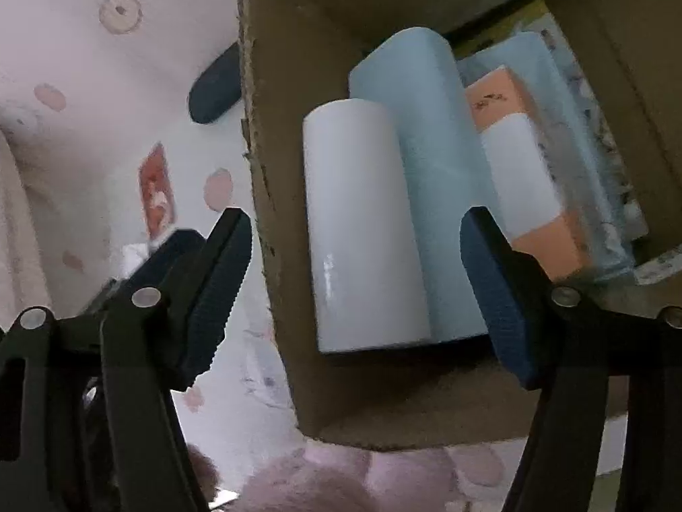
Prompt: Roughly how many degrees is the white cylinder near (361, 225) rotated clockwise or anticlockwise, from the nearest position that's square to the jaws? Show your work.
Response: Ends: upper (345, 99); lower (379, 349)
Axis, lower to upper (right, down, forward): x=-0.11, y=-0.98, z=0.17
Fingers: x=0.03, y=-0.58, z=0.81
Result: Anticlockwise by 10 degrees

